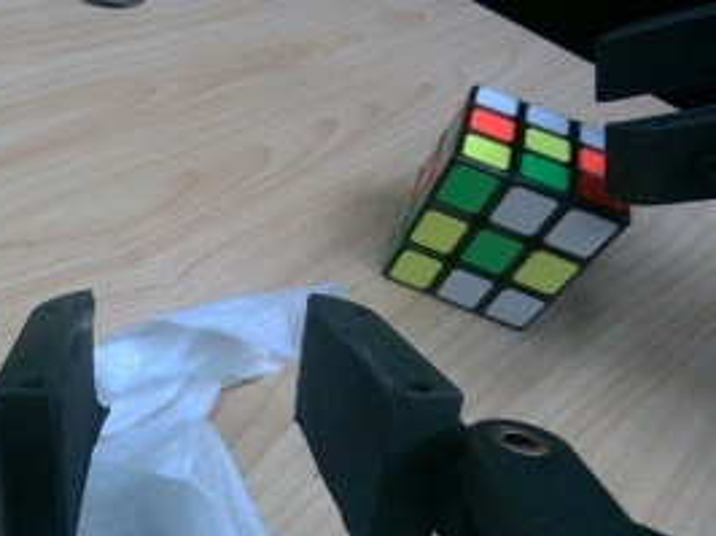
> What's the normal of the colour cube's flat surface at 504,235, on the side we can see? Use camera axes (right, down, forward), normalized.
(-0.16, 0.60, -0.78)
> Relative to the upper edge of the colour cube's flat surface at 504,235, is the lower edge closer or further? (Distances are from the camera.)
further
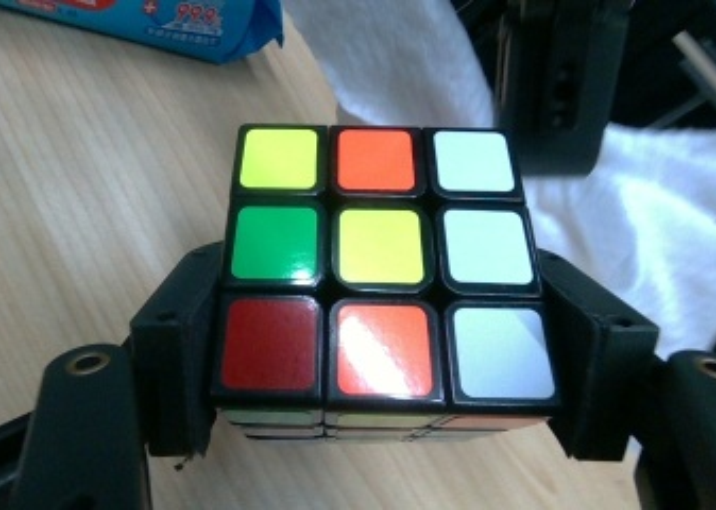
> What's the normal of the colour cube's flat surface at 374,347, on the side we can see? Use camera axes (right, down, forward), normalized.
(0.07, -0.46, -0.89)
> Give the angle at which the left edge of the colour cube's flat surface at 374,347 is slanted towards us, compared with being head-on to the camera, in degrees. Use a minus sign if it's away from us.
6
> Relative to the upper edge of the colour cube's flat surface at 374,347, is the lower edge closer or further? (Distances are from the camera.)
closer
